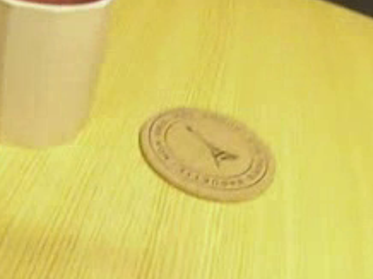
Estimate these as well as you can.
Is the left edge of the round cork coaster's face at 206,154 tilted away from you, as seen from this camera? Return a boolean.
False
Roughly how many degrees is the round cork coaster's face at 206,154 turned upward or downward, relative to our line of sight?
50 deg up
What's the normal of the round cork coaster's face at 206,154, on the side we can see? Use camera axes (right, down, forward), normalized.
[0.31, -0.74, -0.60]
